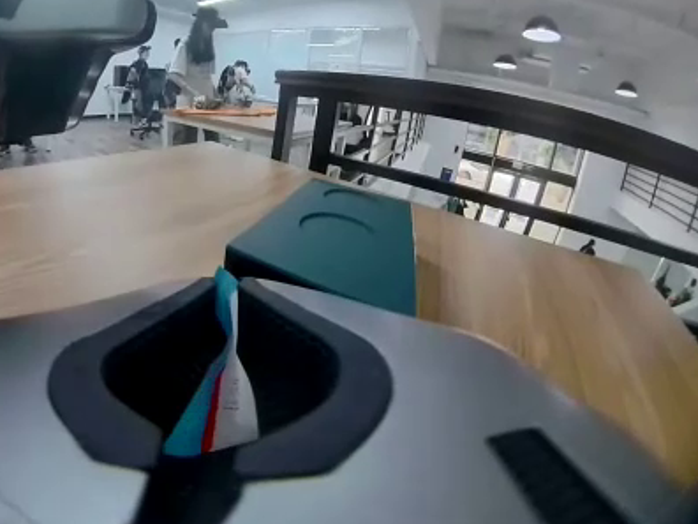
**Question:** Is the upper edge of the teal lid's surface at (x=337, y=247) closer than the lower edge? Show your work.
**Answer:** Normal (right, down, forward): [0.26, -0.80, -0.54]
Result: No

